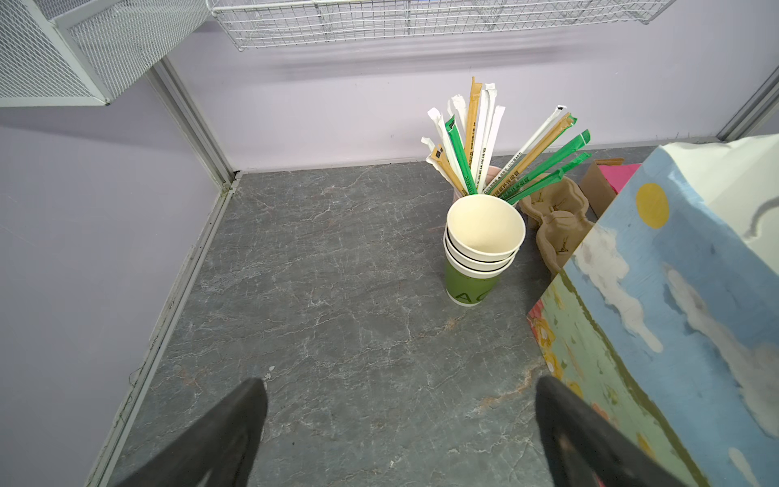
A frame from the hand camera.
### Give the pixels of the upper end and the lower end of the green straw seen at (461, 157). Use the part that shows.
(448, 118) and (473, 194)

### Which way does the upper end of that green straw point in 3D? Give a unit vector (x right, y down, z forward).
x=-0.45, y=-0.58, z=-0.68

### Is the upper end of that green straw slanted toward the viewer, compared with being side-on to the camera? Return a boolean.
true

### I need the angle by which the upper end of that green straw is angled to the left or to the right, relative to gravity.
23° left

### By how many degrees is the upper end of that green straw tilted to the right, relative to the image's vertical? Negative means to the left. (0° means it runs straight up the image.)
-18

